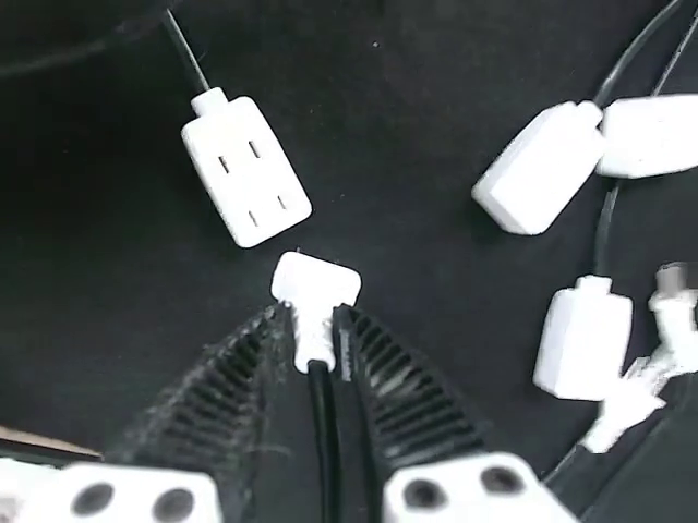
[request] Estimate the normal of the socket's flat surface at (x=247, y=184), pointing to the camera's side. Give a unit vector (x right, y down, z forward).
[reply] (0.32, 0.24, -0.92)
